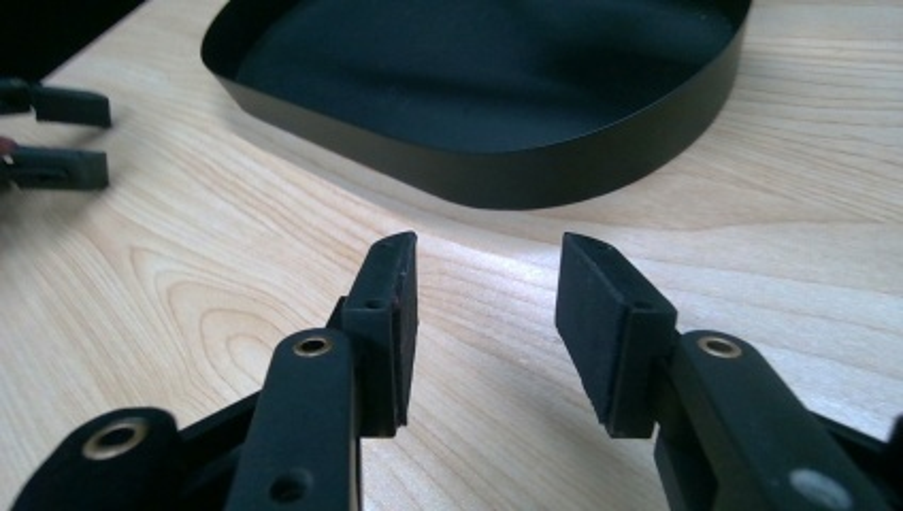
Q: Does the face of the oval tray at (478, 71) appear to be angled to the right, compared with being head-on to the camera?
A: Nope
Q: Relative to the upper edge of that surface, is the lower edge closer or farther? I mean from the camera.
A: Closer
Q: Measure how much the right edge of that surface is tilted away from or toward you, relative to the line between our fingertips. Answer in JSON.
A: {"direction": "toward", "degrees": 18}
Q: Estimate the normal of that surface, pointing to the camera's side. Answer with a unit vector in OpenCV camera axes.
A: [-0.31, -0.53, -0.79]
